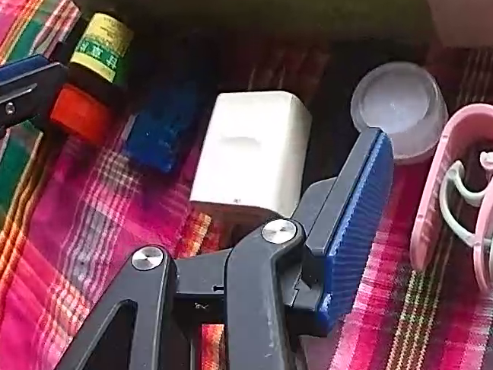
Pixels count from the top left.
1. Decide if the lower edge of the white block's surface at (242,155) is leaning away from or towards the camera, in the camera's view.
towards the camera
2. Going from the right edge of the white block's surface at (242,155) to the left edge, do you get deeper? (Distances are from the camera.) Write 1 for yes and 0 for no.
1
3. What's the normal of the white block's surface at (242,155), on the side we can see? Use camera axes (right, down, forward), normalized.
x=-0.49, y=-0.38, z=-0.78
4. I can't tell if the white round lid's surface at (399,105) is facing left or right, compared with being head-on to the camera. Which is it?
left
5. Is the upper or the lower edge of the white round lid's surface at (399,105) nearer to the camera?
the lower edge
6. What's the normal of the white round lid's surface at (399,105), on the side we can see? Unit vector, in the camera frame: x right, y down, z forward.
x=-0.53, y=-0.29, z=-0.80
